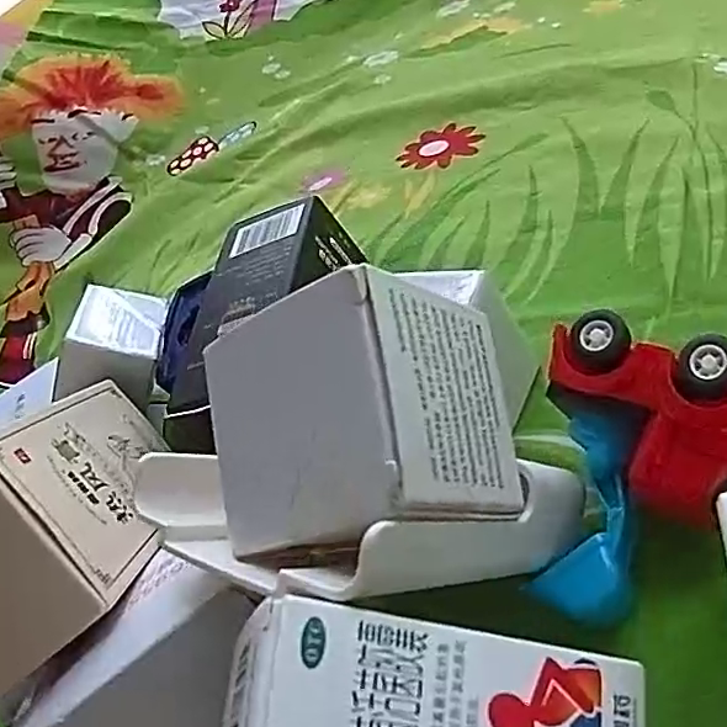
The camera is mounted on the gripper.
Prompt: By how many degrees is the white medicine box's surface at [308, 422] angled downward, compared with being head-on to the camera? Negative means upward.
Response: -8

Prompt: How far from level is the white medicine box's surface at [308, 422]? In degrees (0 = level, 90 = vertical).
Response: 26°

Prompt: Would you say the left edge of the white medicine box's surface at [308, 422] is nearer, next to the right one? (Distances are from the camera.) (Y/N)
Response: N

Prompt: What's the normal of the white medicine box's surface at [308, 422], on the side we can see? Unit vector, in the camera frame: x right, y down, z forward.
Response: (-0.62, -0.17, -0.77)

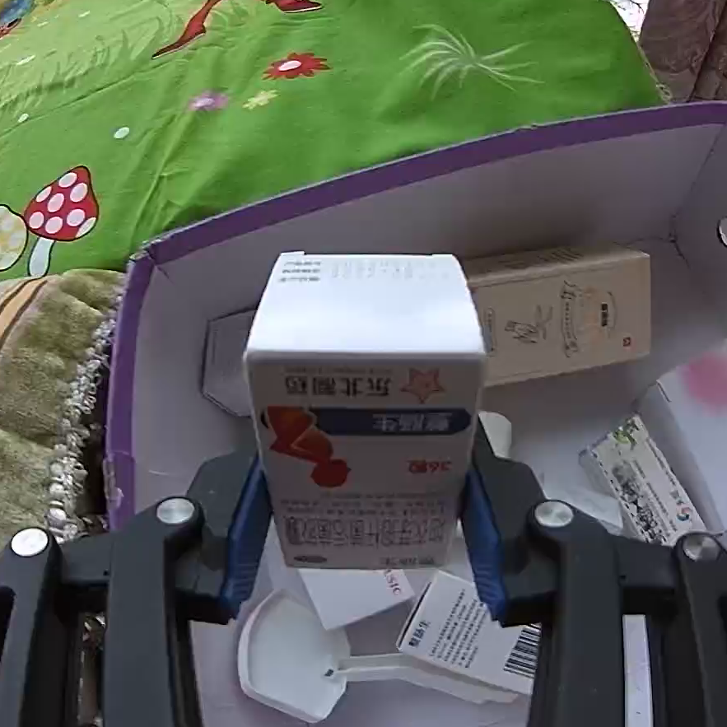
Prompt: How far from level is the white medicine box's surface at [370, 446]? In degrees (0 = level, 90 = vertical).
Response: 55°

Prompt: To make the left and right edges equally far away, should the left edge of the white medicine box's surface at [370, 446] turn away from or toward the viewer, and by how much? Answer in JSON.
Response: {"turn": "none", "degrees": 0}

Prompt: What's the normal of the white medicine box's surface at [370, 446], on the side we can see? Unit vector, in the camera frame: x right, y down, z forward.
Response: (-0.01, 0.54, -0.84)

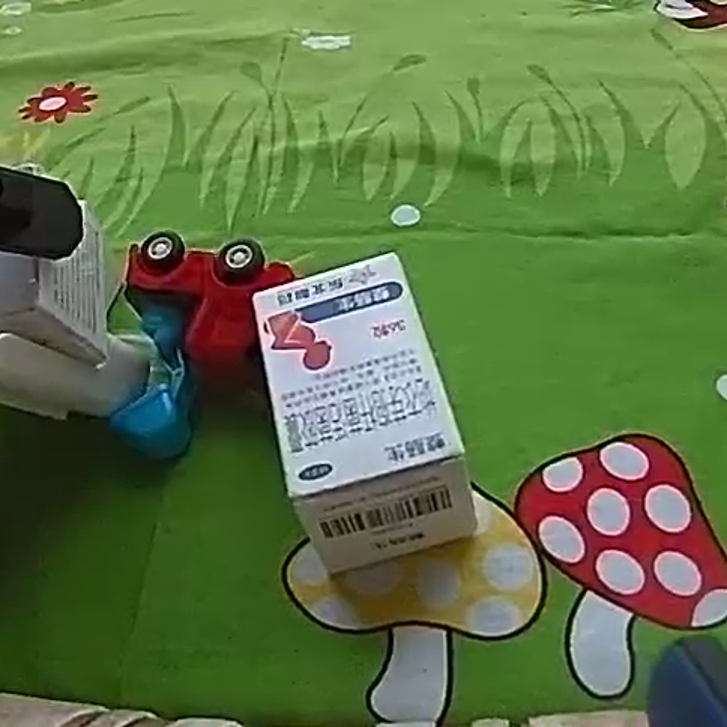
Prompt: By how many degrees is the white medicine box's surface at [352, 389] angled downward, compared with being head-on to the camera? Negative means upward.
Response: -36

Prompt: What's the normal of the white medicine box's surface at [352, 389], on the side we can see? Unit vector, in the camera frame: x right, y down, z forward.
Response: (-0.18, -0.60, -0.78)

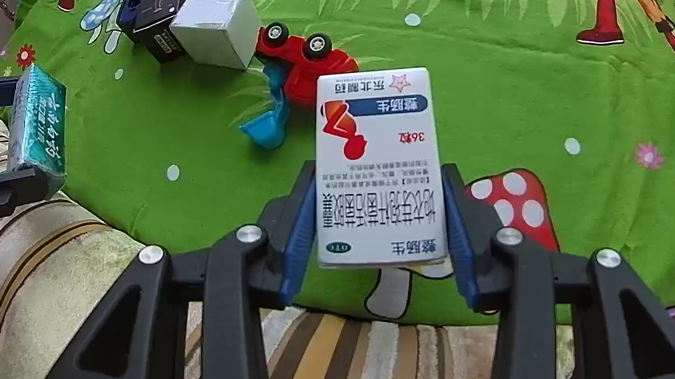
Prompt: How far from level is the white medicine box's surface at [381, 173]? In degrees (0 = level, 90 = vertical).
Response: 5°

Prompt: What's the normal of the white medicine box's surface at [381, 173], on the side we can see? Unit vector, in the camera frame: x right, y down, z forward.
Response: (-0.22, -0.15, -0.96)

